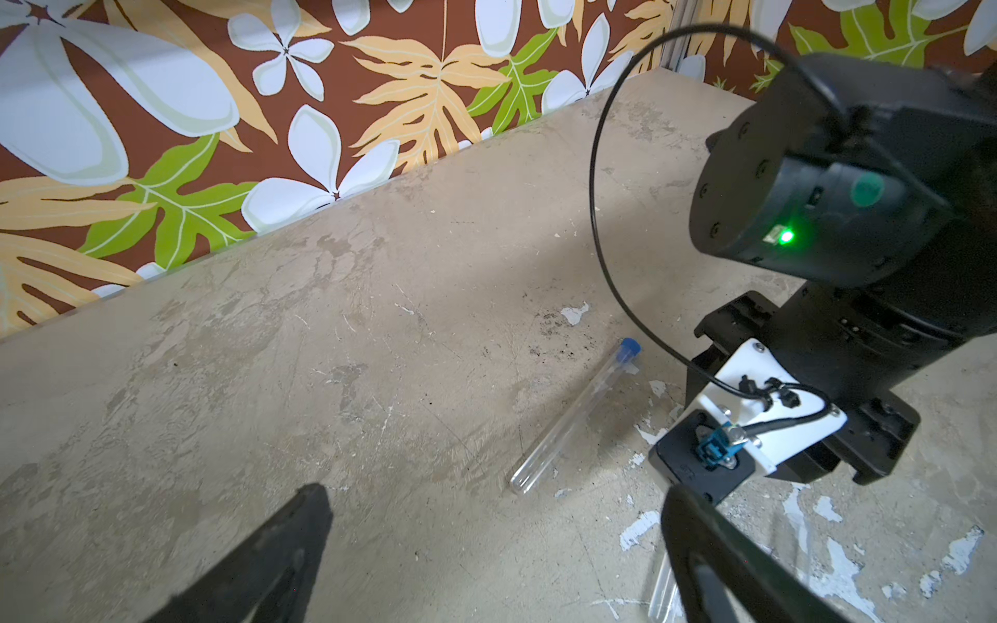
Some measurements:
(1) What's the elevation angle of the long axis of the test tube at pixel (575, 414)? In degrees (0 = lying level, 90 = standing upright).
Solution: 1°.
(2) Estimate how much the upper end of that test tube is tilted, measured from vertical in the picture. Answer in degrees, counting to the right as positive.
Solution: 39
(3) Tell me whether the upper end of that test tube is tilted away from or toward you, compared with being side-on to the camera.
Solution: Away from me.
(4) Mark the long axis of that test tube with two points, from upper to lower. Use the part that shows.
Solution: (635, 340) and (513, 490)
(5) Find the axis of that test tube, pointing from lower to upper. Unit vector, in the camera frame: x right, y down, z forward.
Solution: [0.70, -0.59, 0.41]
